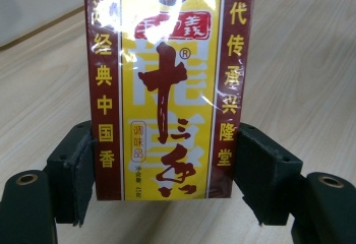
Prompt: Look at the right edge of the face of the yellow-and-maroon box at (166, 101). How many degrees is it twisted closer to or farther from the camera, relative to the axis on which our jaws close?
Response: Farther from the camera by 2 deg

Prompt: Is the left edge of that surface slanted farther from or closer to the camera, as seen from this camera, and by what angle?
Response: Closer to the camera by 8 deg

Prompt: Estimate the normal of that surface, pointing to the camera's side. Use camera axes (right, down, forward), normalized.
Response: [0.19, 0.22, -0.96]

